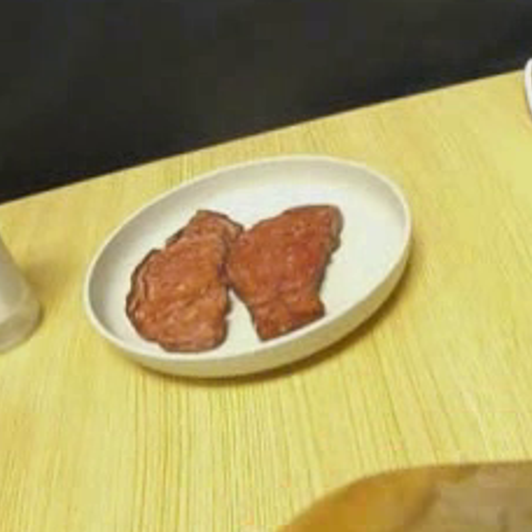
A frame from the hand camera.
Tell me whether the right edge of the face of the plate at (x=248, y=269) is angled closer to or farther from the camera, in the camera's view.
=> Closer to the camera.
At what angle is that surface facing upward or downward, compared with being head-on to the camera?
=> Upward by 51°.
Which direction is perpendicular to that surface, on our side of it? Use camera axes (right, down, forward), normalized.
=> (-0.29, -0.74, -0.60)
